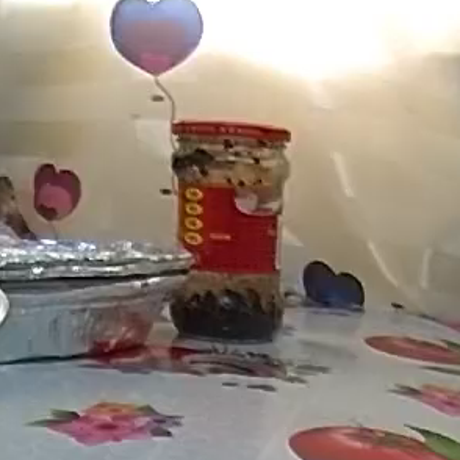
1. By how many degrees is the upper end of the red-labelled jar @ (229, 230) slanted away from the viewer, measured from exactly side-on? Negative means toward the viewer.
-6
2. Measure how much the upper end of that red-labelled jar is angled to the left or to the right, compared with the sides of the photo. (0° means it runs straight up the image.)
0°
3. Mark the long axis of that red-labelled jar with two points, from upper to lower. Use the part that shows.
(228, 121) and (229, 340)
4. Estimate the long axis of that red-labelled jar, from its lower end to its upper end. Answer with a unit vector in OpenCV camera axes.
[0.02, -1.00, -0.10]
